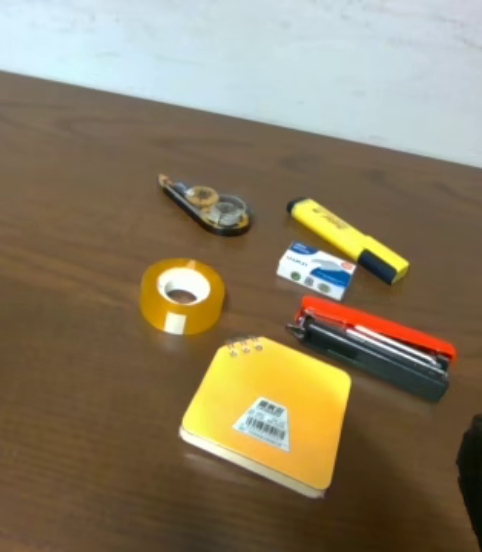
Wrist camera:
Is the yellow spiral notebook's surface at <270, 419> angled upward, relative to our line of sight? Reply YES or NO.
YES
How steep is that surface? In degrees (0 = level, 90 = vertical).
2°
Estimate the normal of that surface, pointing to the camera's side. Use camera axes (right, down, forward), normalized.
(0.17, -0.72, -0.67)
